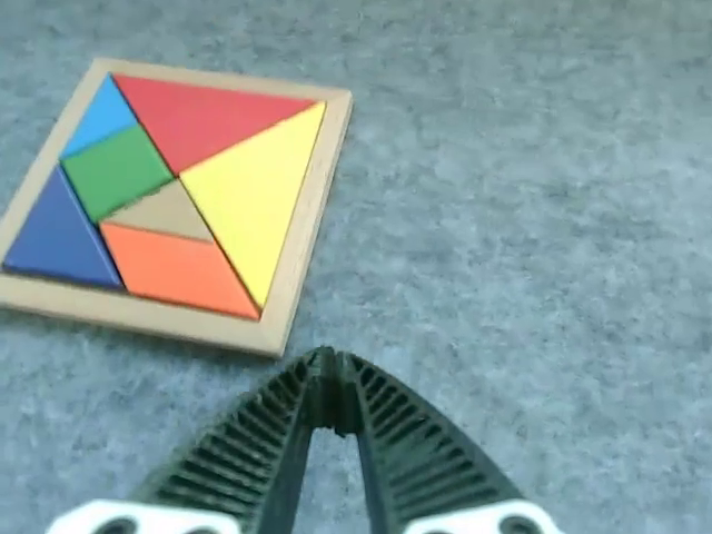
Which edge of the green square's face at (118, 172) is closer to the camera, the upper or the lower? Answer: lower
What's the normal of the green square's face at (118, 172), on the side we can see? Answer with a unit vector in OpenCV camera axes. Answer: [-0.05, -0.44, -0.89]
